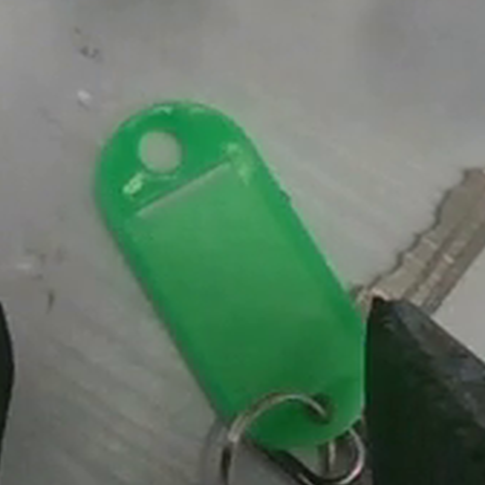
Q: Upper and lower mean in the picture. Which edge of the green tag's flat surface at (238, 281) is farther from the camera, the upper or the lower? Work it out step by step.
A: Normal (right, down, forward): (0.09, -0.19, -0.98)
Result: upper
